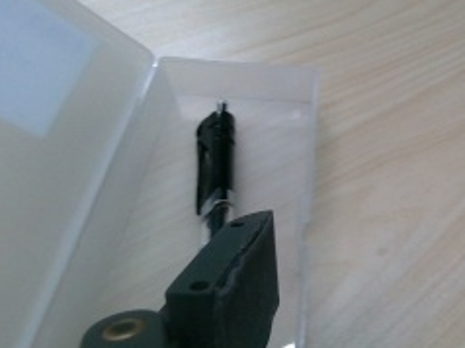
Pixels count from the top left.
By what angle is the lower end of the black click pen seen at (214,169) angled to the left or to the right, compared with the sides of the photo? 3 deg left
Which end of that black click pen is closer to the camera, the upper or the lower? lower
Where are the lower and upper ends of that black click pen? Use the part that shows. (211,235) and (218,101)
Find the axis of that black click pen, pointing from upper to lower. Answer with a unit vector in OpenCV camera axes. x=-0.03, y=0.80, z=-0.60
